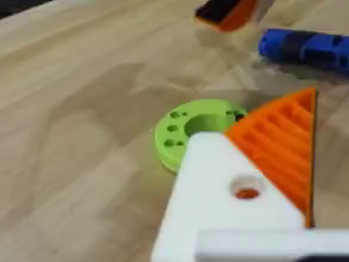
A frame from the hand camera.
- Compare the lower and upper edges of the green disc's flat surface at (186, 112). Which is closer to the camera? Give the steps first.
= Normal (right, down, forward): [-0.11, -0.75, -0.66]
Result: Lower
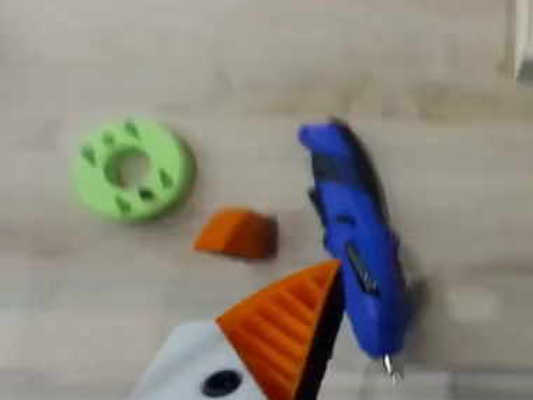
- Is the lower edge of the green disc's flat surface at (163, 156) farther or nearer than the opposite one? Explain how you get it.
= Normal (right, down, forward): [-0.28, -0.22, -0.93]
Result: Nearer
